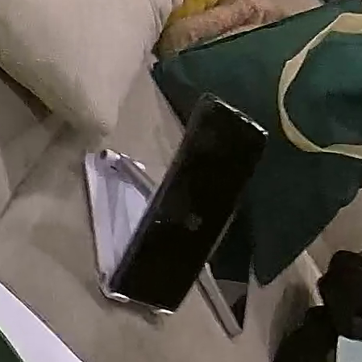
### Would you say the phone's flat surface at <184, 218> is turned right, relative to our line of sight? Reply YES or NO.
YES

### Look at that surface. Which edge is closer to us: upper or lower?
Upper.

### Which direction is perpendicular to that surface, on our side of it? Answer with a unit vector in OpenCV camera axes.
(0.53, 0.42, -0.74)

